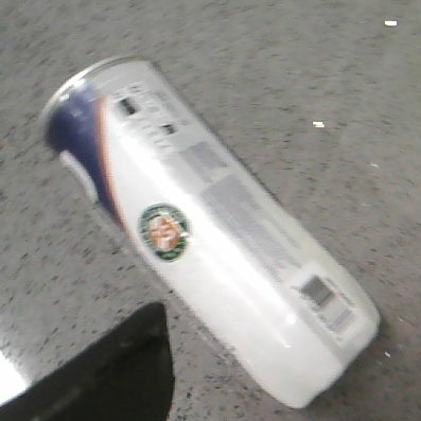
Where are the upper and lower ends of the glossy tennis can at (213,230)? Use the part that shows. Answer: (76,74) and (339,375)
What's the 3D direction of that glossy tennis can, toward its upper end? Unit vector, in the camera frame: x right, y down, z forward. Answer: [-0.63, -0.74, 0.23]
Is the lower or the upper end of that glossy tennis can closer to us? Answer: Lower
